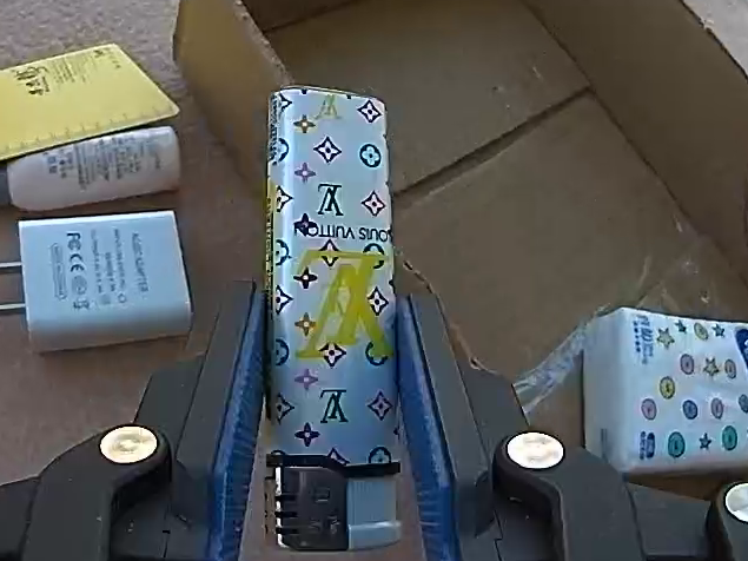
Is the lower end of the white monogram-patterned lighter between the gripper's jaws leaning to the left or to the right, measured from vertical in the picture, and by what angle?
2° to the right

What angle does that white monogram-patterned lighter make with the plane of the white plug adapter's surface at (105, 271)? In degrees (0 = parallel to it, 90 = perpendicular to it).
3°

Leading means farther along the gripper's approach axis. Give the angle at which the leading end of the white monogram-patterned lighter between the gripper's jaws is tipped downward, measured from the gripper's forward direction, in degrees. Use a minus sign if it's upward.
-45

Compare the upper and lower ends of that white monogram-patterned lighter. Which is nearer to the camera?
the lower end

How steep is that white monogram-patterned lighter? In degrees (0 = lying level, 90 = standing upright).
3°

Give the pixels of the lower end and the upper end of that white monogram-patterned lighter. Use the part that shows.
(340, 550) and (322, 88)

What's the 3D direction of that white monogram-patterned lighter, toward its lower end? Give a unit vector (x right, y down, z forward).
x=0.06, y=0.96, z=-0.28

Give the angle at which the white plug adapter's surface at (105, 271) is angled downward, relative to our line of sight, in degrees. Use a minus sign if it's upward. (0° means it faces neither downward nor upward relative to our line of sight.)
-20

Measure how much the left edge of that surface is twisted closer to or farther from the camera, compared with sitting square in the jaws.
16° closer to the camera

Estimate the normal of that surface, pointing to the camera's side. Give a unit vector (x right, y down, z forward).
x=0.34, y=-0.34, z=-0.88

